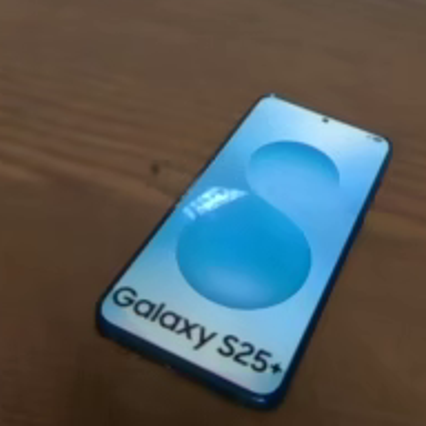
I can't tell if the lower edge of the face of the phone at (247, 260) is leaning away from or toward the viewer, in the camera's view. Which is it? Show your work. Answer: Normal (right, down, forward): x=0.10, y=-0.67, z=-0.73
Result: Toward the viewer
